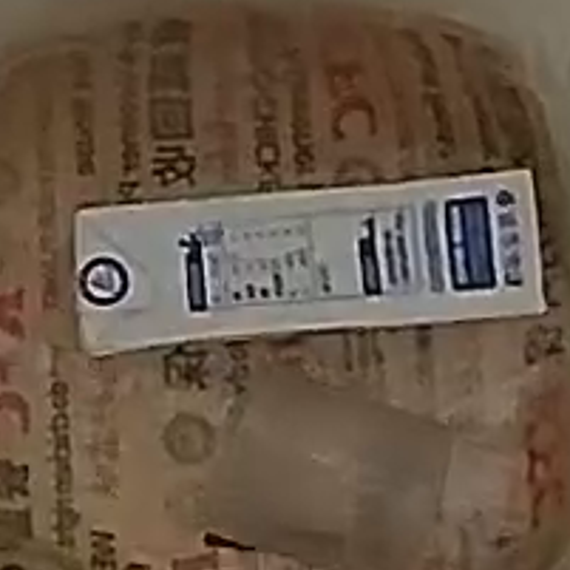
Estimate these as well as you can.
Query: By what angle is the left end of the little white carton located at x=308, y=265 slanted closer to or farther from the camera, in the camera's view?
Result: Closer to the camera by 5 degrees
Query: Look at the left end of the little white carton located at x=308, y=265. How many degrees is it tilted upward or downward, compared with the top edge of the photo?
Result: Downward by 5 degrees
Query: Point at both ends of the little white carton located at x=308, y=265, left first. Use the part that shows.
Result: x=74, y=285 and x=541, y=244
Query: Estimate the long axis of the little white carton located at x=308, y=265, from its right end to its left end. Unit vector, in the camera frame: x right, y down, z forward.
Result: [-0.99, 0.08, -0.06]
